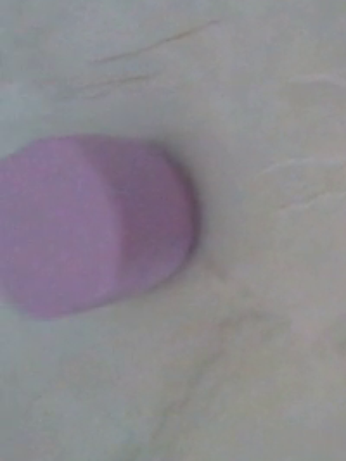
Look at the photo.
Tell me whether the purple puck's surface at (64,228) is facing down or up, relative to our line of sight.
down
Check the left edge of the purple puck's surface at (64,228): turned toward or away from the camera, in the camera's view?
away
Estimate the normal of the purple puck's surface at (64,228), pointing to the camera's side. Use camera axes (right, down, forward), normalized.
(-0.77, 0.18, -0.61)
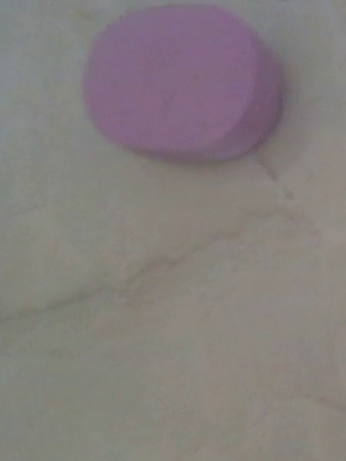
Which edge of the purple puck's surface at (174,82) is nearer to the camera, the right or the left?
right
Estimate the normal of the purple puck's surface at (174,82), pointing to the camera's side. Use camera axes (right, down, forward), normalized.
(-0.54, -0.06, -0.84)
